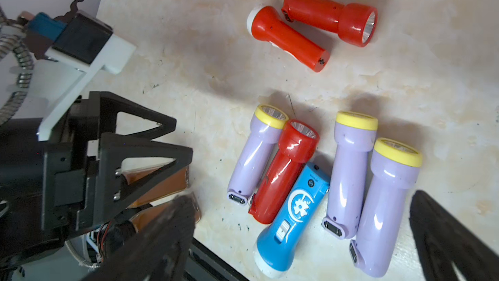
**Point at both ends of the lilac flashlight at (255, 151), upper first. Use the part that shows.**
(273, 106) and (235, 202)

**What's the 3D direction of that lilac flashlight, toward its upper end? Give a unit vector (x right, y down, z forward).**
(0.33, -0.83, -0.46)

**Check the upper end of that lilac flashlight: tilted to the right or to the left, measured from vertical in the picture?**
right

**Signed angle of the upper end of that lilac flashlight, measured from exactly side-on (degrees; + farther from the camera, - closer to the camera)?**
-30

